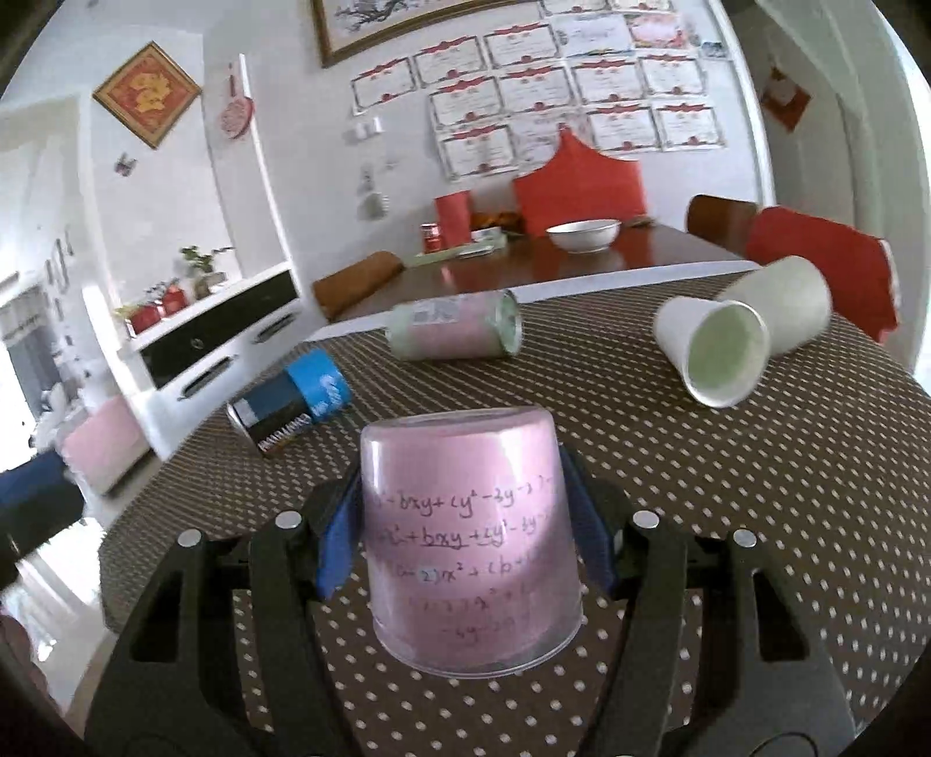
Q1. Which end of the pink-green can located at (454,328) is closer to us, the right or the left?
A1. Right.

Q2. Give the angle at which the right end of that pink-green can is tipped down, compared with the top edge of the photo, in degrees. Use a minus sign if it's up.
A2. -6

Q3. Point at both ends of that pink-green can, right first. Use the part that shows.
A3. (522,322) and (385,336)

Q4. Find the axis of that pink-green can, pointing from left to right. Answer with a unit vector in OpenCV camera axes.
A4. x=0.92, y=-0.04, z=-0.39

